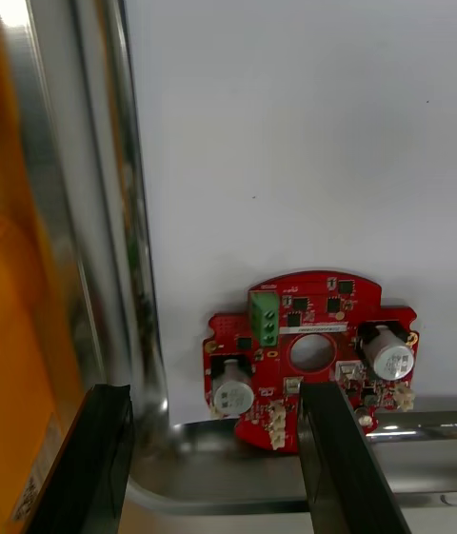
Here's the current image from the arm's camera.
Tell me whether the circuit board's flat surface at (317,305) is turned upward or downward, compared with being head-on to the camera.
Downward

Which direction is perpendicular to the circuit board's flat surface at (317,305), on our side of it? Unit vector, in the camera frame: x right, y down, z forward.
(0.05, 0.38, -0.92)

